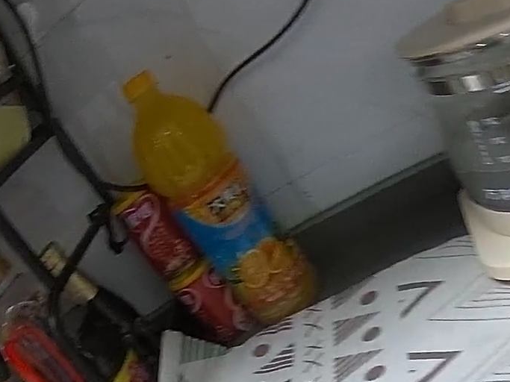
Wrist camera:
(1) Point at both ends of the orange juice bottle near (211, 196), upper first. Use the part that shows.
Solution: (136, 74) and (295, 316)
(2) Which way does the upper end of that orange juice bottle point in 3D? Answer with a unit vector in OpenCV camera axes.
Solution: [-0.54, -0.81, -0.22]
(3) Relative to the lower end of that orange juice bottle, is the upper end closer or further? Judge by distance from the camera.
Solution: closer
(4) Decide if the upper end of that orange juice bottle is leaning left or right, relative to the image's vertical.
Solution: left
